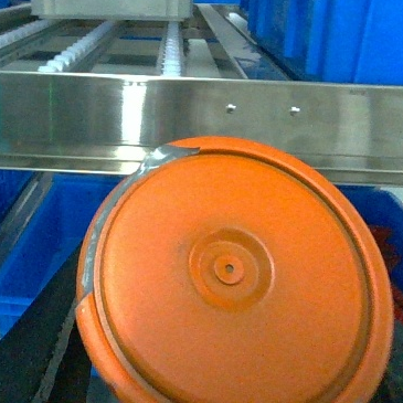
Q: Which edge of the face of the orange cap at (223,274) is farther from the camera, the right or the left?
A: Right.
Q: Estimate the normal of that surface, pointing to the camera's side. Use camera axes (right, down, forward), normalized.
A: x=0.11, y=-0.11, z=-0.99
